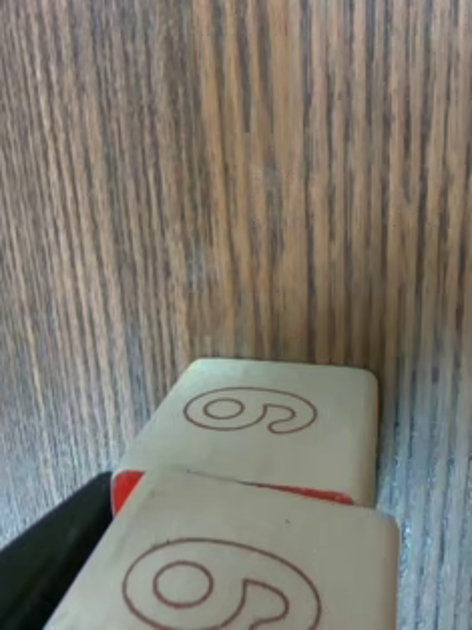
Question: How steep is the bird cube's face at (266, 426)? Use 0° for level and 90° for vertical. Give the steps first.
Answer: Normal (right, down, forward): (-0.03, -0.91, -0.41)
Up: (-0.26, 0.38, -0.89)
Result: 88°.

